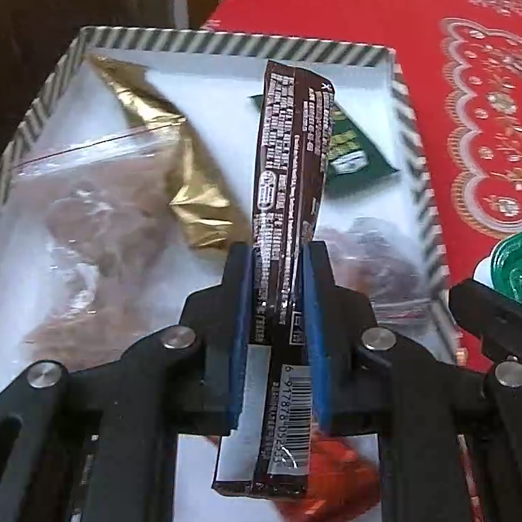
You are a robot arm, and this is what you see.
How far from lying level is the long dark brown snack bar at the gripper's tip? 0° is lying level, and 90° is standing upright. 13°
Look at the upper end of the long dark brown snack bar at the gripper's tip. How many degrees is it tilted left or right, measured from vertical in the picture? 3° right
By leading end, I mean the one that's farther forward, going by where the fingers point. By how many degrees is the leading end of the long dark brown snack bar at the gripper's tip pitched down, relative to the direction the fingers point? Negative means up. -44
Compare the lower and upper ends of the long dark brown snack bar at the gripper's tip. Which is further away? upper
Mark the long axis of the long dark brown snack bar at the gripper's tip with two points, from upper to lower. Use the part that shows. x=292, y=63 and x=267, y=497
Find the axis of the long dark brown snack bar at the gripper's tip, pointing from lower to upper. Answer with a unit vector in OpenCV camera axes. x=0.07, y=-0.96, z=0.27
